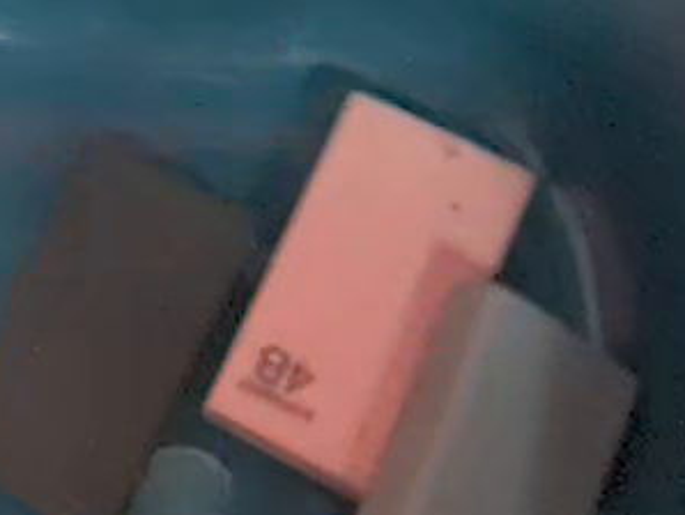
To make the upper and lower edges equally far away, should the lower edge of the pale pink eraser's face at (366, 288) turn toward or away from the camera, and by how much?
Turn it 14 deg away from the camera.
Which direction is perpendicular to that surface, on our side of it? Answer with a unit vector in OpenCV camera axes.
(0.14, -0.25, -0.96)
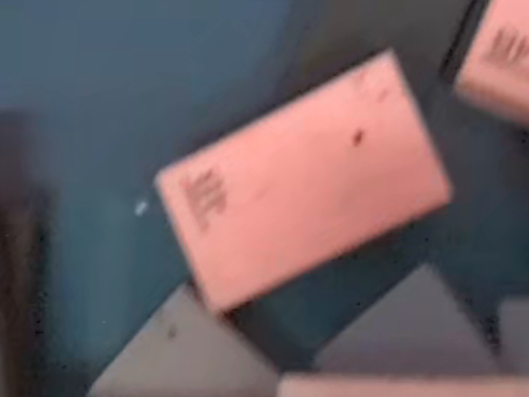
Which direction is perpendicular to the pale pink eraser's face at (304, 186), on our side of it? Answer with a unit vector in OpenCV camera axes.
(-0.15, -0.03, -0.99)
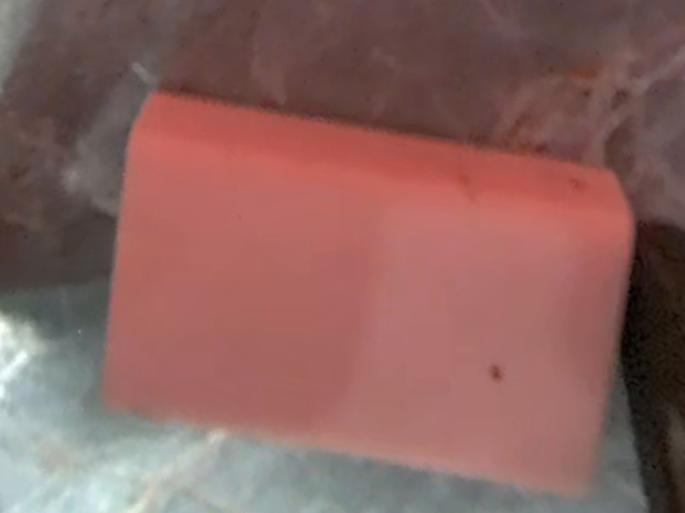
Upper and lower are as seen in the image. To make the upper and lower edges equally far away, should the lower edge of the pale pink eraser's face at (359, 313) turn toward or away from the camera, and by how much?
Turn it 33 deg toward the camera.
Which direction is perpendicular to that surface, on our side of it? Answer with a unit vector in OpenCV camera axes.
(-0.04, 0.50, -0.86)
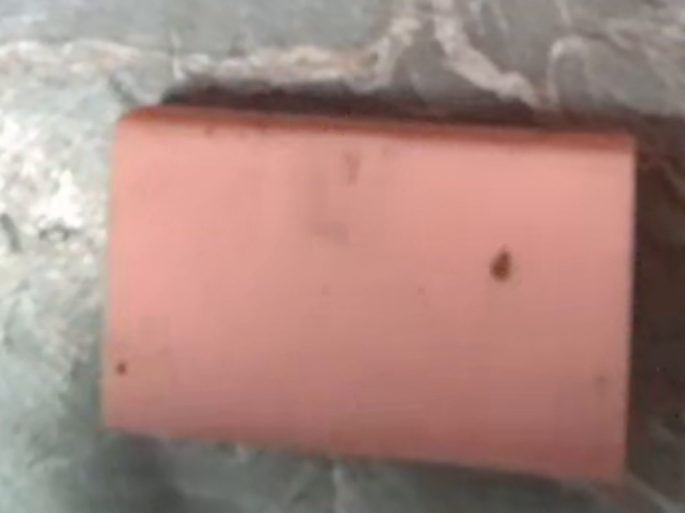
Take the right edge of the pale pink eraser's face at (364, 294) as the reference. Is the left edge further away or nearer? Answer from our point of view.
Further away.
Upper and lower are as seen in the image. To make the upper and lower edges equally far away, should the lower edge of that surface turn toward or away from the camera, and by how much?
Turn it 14 deg toward the camera.
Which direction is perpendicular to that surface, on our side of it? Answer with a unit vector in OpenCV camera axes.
(-0.22, 0.21, -0.95)
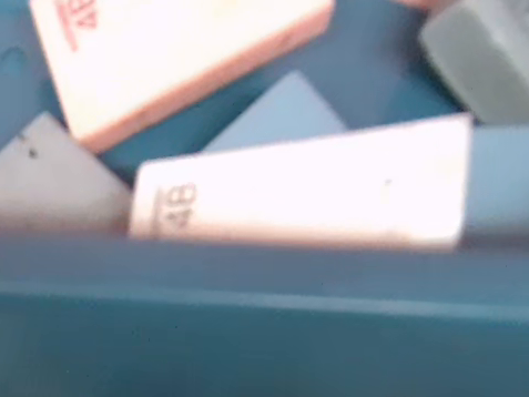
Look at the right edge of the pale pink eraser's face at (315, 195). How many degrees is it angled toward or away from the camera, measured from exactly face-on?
4 deg toward the camera.
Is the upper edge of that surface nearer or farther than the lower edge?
Farther.
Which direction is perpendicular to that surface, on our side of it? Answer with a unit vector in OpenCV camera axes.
(-0.11, -0.57, -0.82)
